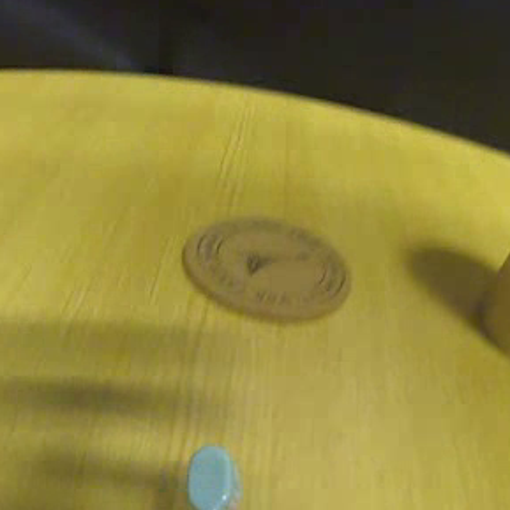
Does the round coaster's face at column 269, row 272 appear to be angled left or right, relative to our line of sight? right
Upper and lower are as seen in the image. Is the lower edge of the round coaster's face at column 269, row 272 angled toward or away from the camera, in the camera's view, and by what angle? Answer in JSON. {"direction": "toward", "degrees": 52}
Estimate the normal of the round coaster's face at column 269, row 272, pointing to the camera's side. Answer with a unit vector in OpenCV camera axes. x=0.20, y=-0.79, z=-0.58
